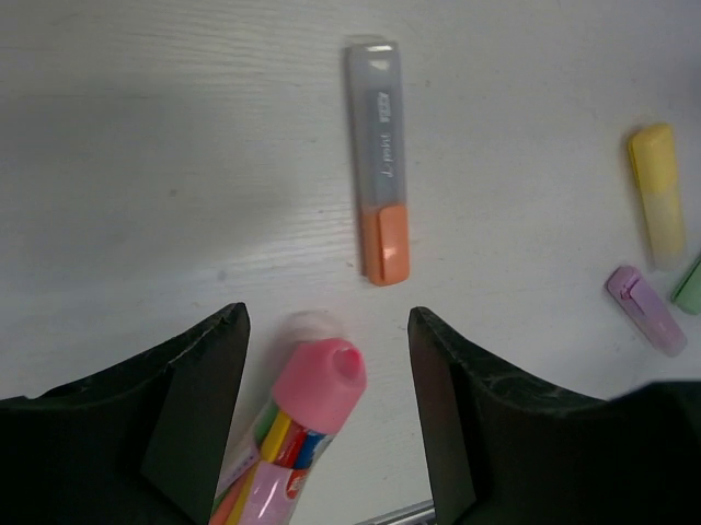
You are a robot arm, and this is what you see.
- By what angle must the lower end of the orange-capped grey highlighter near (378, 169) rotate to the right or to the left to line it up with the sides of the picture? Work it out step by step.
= Ends: lower (384, 286); upper (372, 39)
Result: turn it left by 3 deg
